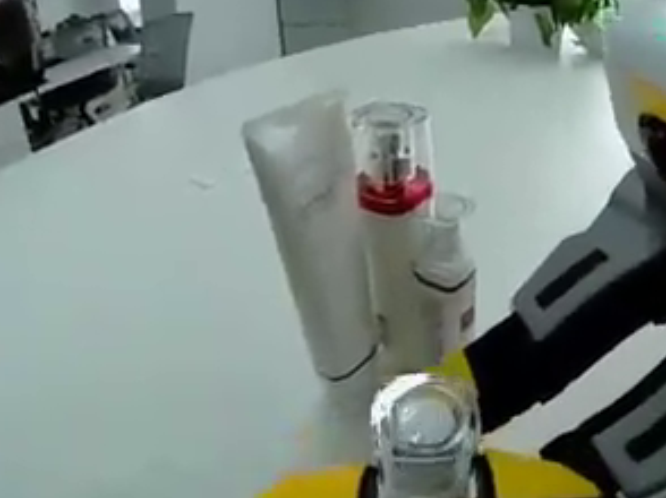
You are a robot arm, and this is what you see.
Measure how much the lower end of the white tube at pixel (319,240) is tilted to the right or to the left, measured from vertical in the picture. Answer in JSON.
{"direction": "right", "degrees": 13}

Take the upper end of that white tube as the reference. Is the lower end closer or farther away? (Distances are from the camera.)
Farther away.

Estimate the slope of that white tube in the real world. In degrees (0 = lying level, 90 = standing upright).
87 deg.

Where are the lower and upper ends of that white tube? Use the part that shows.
(354,377) and (291,101)

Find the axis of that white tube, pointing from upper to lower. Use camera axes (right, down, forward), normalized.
(0.18, 0.83, 0.52)

